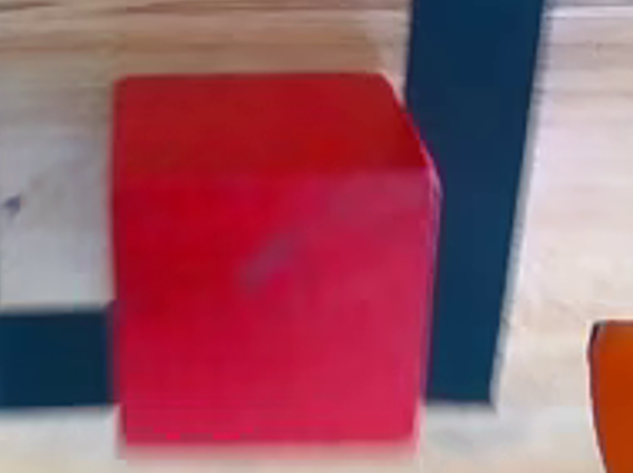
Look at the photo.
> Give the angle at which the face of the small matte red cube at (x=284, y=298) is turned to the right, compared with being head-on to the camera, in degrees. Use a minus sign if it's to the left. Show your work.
Normal (right, down, forward): (0.12, 0.42, -0.90)
Result: 6
